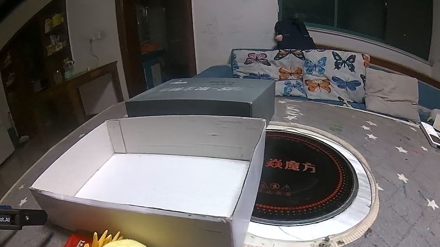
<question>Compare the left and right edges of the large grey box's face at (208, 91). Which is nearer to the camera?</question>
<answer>right</answer>
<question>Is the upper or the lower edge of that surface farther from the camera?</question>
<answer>upper</answer>
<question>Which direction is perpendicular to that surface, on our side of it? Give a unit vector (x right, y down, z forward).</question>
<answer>(-0.07, -0.92, -0.38)</answer>
